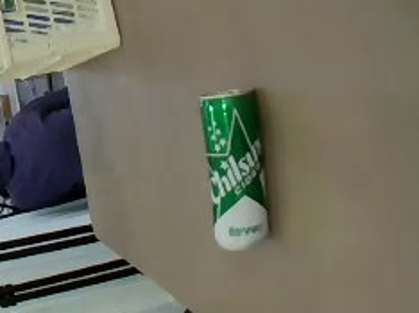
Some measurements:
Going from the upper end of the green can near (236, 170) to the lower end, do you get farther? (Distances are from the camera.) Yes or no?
yes

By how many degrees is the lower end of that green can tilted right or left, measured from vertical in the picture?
right by 5 degrees

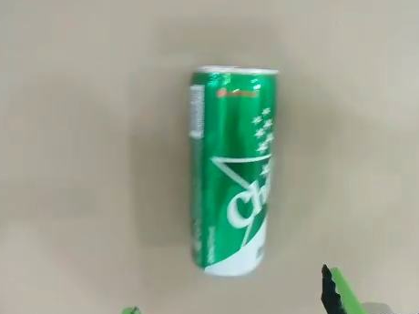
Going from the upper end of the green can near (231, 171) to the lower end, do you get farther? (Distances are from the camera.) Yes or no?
yes

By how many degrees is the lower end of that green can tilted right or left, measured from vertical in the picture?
left by 1 degree

